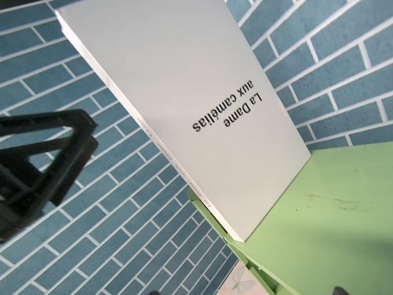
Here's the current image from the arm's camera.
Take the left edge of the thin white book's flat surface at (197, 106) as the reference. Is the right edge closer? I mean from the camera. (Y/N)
N
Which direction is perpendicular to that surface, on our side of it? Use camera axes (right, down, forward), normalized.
[0.32, -0.15, -0.94]
